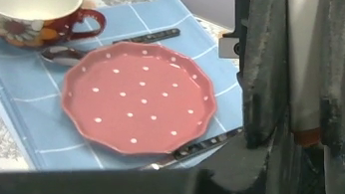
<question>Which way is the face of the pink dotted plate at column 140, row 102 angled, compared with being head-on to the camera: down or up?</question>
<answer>up</answer>
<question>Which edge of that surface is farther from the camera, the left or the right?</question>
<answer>right</answer>
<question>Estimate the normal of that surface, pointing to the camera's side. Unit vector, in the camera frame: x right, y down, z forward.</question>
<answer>(0.18, -0.63, -0.76)</answer>
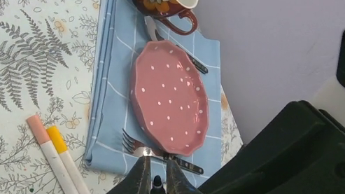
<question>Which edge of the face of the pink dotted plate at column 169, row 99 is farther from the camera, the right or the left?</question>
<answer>right</answer>
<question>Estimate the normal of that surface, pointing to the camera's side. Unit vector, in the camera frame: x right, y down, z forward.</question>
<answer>(0.78, -0.24, -0.57)</answer>
